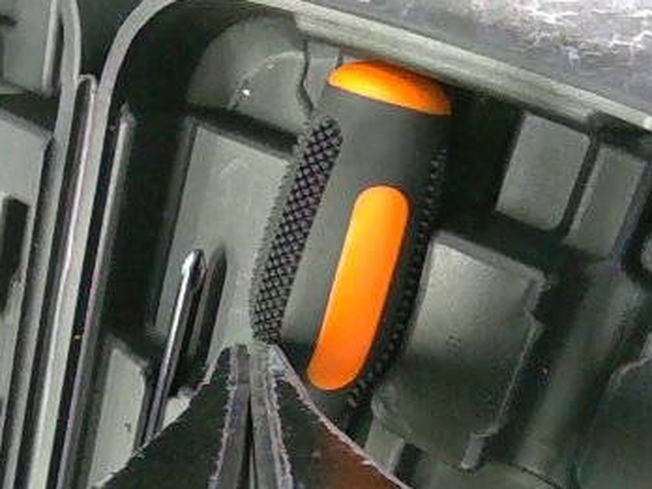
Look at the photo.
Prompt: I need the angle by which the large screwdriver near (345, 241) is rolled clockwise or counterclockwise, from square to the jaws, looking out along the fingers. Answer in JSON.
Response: {"direction": "clockwise", "degrees": 15}

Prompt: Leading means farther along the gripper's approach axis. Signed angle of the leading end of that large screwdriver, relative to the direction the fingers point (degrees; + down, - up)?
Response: -50

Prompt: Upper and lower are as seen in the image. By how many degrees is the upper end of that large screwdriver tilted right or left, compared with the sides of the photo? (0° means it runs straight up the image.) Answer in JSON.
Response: {"direction": "right", "degrees": 12}

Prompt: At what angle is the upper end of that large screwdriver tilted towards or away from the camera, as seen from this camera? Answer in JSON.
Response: {"direction": "towards", "degrees": 7}

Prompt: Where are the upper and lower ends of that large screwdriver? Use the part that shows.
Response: (384, 63) and (307, 416)

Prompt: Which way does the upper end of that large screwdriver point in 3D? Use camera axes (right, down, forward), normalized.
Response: [0.21, -0.97, -0.13]

